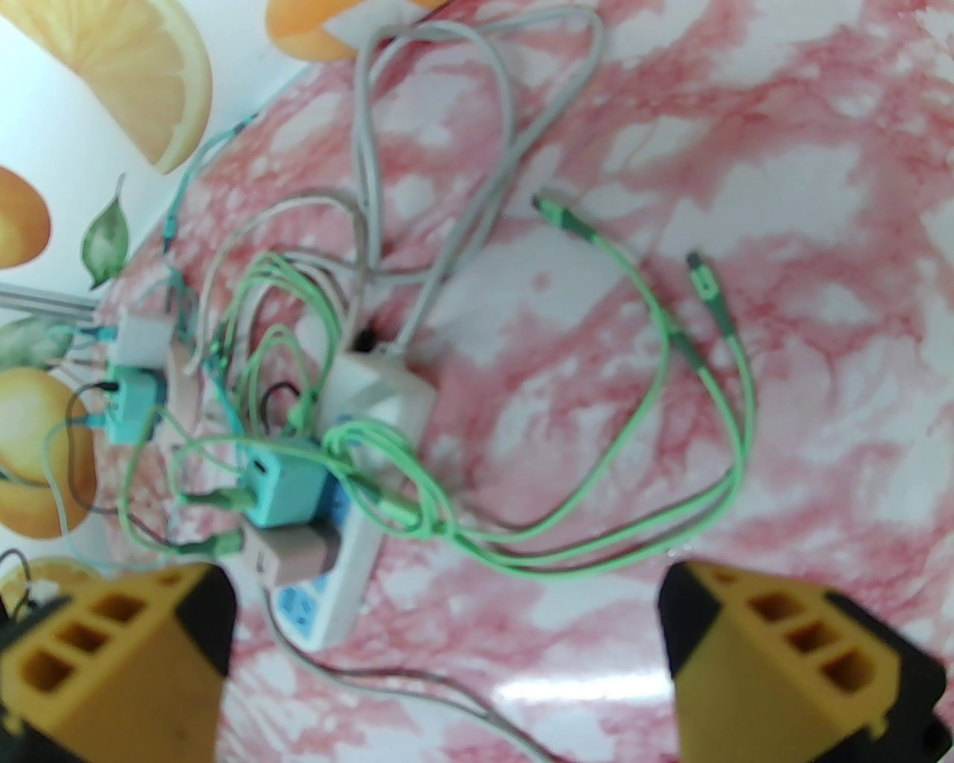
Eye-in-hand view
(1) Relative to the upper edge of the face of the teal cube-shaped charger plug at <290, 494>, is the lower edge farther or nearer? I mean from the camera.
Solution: farther
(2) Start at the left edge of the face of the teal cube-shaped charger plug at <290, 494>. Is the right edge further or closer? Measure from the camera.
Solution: further
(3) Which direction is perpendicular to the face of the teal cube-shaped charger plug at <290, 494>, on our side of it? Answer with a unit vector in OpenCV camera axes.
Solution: (0.77, 0.36, -0.53)
